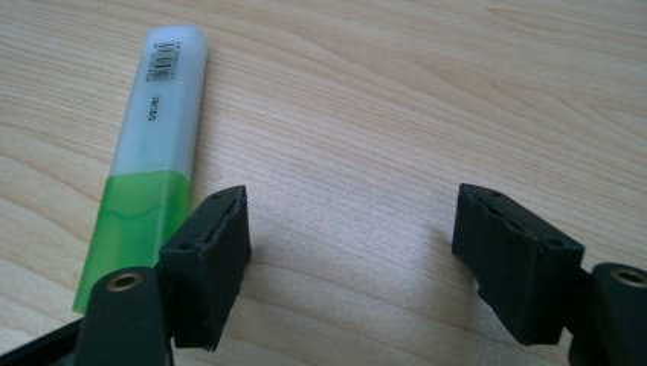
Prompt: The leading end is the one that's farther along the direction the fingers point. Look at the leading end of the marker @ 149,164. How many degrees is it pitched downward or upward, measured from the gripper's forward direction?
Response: 41° upward

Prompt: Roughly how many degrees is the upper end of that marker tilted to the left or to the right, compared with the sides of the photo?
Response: 13° to the right

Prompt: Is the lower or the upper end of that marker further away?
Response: The upper end

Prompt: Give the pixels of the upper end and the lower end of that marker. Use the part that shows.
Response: 184,22 and 114,312

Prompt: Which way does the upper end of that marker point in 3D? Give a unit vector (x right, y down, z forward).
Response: x=-0.07, y=-0.86, z=0.51

